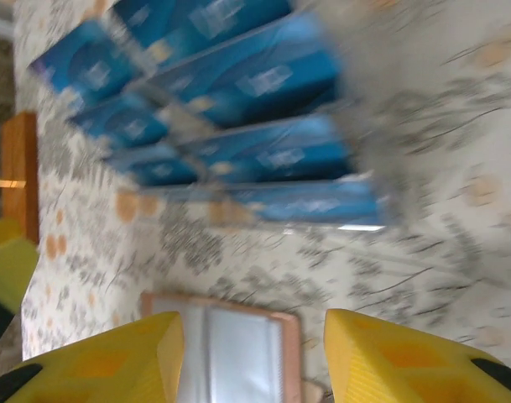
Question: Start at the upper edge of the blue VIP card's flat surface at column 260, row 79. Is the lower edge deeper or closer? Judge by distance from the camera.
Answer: Deeper

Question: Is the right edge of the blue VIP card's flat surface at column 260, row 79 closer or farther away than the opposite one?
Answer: Closer

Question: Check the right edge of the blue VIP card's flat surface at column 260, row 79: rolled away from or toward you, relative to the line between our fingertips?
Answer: Toward me

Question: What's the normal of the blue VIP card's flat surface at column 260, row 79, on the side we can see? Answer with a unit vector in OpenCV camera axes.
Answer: [-0.25, 0.92, -0.30]

